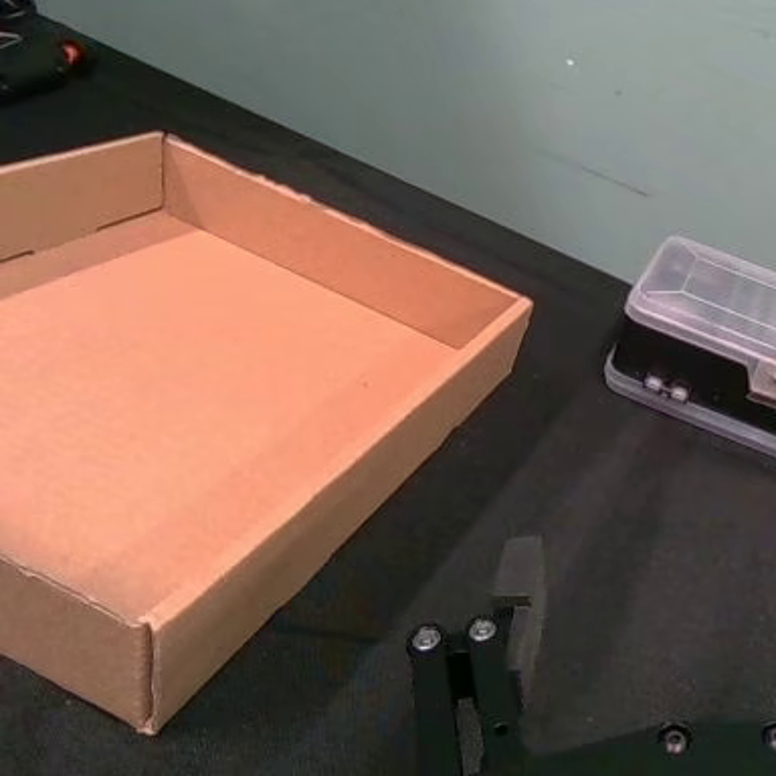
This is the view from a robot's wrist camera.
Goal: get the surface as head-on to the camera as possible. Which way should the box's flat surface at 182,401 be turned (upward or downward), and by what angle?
Turn it down by 50 degrees.

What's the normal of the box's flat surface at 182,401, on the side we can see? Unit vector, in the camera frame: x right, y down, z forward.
x=0.14, y=-0.77, z=-0.62

